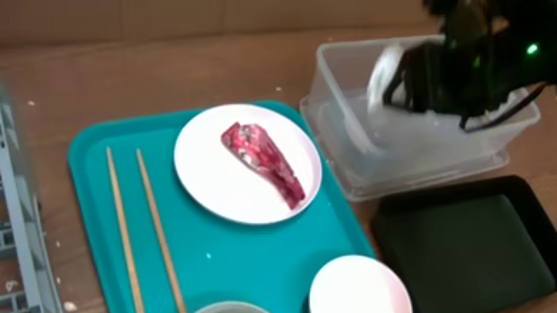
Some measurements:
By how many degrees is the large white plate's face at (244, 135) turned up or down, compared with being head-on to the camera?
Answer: 33 degrees up
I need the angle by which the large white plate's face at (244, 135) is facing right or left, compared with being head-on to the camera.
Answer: 7 degrees right
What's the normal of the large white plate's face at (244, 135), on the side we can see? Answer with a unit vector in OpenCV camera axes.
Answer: [0.16, -0.50, -0.85]
